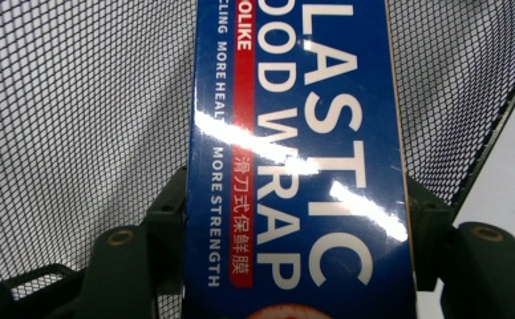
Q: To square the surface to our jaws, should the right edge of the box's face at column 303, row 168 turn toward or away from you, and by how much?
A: turn it away from me by 1°
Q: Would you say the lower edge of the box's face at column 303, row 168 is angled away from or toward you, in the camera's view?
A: toward
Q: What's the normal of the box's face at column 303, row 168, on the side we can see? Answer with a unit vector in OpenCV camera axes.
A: [-0.02, -0.17, -0.98]
